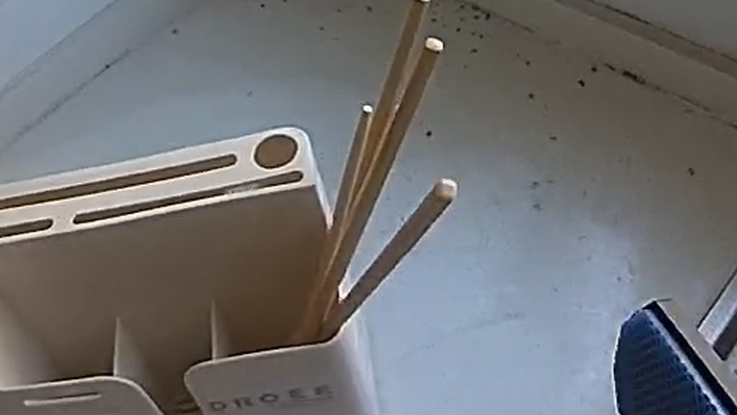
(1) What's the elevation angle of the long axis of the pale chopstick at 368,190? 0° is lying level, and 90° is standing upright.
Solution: 55°
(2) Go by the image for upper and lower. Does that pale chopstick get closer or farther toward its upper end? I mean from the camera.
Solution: Closer
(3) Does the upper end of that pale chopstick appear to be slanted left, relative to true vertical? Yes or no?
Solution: No
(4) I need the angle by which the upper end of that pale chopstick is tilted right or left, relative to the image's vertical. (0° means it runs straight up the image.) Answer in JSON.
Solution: {"direction": "right", "degrees": 24}
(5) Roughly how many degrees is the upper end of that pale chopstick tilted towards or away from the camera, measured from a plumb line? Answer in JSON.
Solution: {"direction": "away", "degrees": 12}
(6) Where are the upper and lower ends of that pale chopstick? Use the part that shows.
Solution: 434,38 and 298,341
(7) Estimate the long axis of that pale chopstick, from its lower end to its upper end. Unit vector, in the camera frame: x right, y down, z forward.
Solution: x=0.35, y=-0.78, z=-0.52
